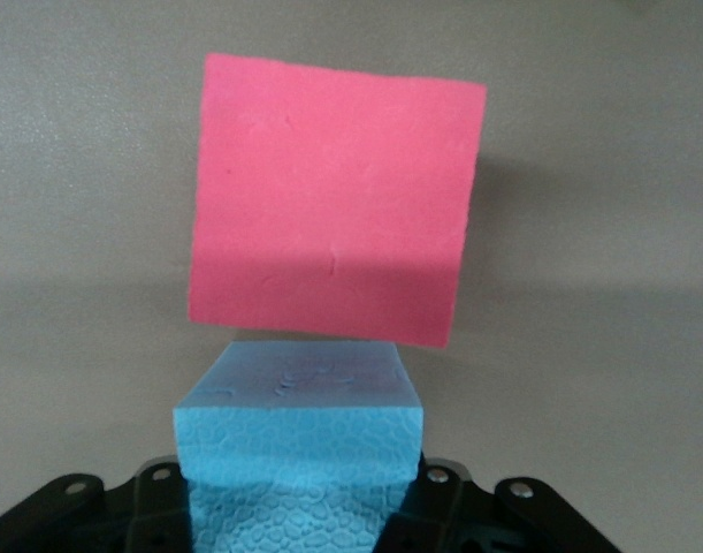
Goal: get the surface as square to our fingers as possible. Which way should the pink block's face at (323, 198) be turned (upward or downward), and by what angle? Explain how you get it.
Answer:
Normal (right, down, forward): x=0.06, y=0.13, z=-0.99
Fingers: x=-0.03, y=-0.08, z=1.00
Result: turn it 3 degrees up
